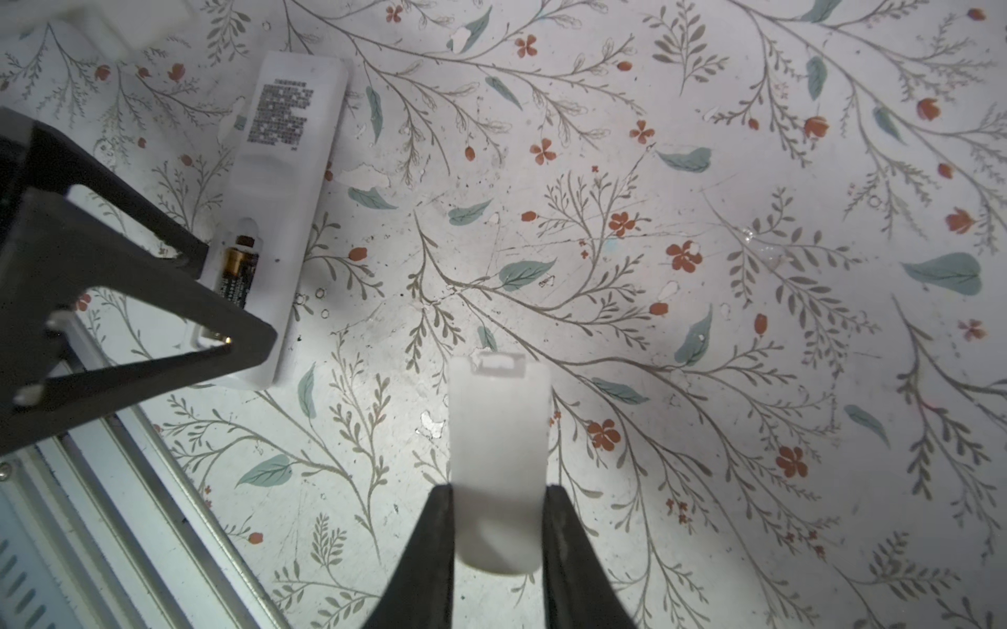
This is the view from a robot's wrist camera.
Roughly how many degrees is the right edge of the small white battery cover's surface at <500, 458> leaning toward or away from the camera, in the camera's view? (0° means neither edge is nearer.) toward by 1°
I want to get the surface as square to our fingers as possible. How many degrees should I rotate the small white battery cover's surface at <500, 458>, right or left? turn it right by 2°
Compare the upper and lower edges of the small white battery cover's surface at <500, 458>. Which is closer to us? upper
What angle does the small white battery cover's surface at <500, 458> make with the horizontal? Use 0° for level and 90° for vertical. 14°
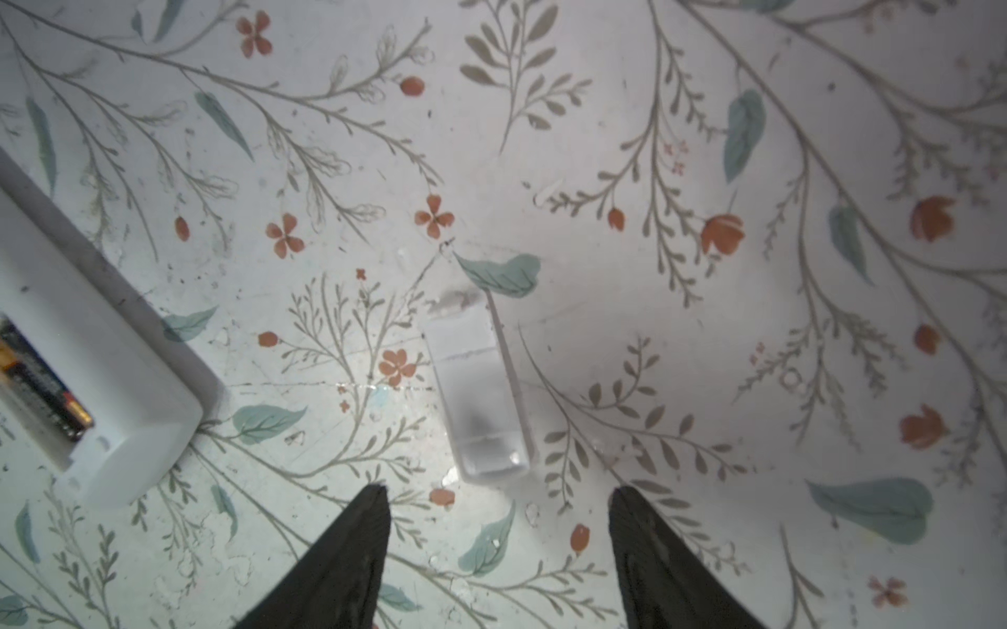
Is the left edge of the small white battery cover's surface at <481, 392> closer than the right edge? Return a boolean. false
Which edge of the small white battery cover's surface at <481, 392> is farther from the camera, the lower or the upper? lower
